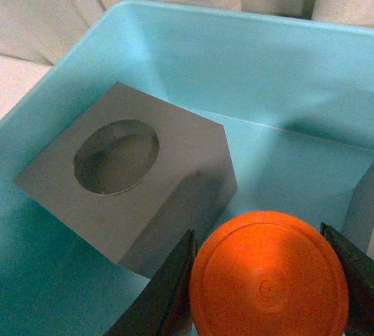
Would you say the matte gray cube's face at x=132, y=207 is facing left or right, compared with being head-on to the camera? left
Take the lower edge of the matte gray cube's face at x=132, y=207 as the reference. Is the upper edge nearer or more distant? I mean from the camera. more distant
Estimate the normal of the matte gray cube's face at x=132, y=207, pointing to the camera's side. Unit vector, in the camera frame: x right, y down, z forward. x=-0.23, y=-0.50, z=-0.84
